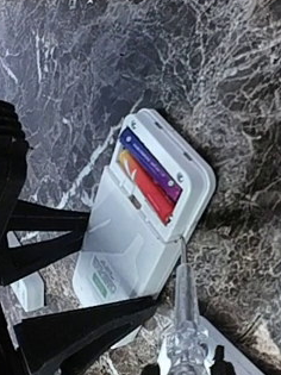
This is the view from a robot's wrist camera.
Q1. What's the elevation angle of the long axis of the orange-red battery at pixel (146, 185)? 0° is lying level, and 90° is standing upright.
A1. 1 degree.

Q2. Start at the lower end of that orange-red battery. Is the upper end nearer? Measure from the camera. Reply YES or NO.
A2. NO

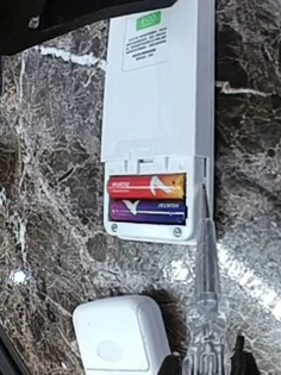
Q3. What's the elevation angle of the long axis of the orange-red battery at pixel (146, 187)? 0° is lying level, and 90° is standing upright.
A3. 2 degrees.

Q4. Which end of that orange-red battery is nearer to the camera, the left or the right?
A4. Right.

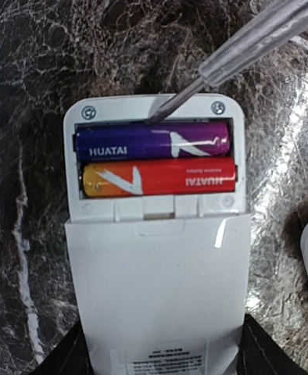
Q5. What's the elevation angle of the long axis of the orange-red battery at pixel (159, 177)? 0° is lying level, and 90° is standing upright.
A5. 3 degrees.

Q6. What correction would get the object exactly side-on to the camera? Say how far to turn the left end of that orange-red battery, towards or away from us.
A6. Turn it away from us by 2 degrees.

